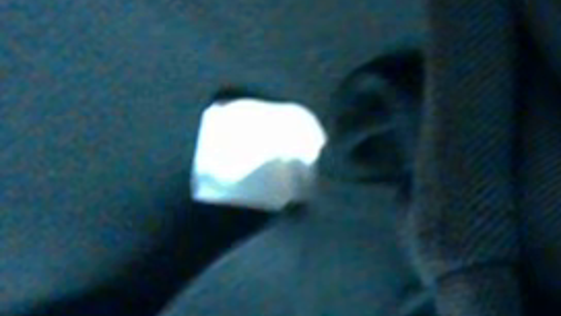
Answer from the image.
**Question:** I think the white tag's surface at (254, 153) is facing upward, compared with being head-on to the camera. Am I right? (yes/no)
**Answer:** no

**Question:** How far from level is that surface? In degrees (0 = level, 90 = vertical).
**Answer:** 4 deg

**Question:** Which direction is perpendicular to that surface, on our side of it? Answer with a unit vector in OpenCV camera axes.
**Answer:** [-0.14, 0.56, -0.82]

